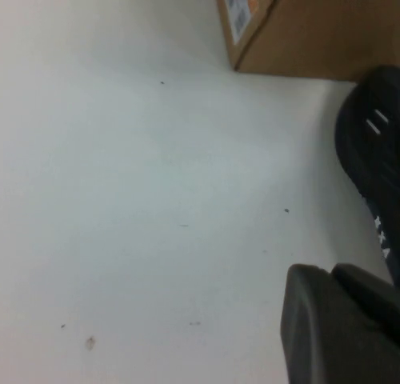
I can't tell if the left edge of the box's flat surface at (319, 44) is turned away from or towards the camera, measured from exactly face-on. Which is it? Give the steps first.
Normal (right, down, forward): [0.09, 0.93, -0.36]
Result: Towards
